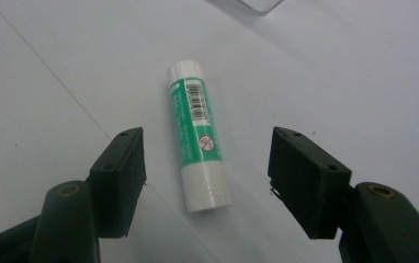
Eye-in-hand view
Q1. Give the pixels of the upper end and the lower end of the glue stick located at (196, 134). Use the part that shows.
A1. (182, 61) and (209, 209)

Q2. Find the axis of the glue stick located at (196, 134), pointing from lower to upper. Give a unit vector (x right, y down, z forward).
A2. x=-0.19, y=-0.92, z=0.34

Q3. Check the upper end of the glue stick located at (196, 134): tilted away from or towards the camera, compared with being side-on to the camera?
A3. away from the camera

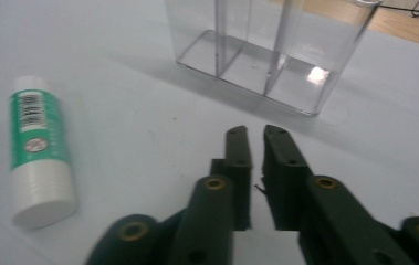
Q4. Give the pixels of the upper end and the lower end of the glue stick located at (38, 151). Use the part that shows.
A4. (31, 76) and (44, 225)

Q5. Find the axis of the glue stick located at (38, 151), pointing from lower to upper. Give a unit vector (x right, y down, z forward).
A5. x=-0.41, y=-0.76, z=0.51

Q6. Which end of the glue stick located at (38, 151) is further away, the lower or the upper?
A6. the upper end

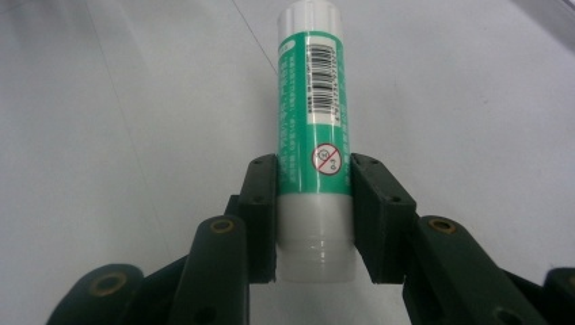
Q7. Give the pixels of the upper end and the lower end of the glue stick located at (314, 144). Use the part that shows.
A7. (311, 0) and (315, 281)

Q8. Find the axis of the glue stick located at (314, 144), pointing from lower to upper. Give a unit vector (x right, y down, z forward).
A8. x=0.01, y=-0.97, z=0.24

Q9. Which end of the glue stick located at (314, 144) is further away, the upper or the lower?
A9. the upper end

